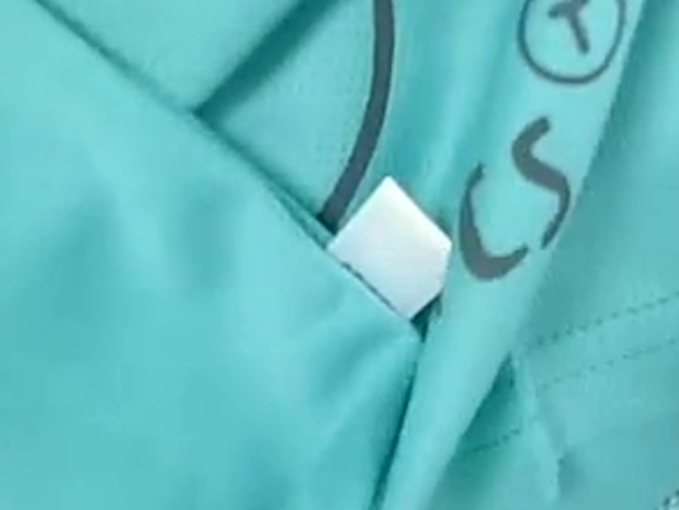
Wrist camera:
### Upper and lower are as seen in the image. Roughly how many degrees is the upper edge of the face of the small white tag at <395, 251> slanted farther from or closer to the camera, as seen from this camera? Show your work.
Normal (right, down, forward): x=-0.06, y=0.13, z=-0.99
Result: Closer by 7 degrees

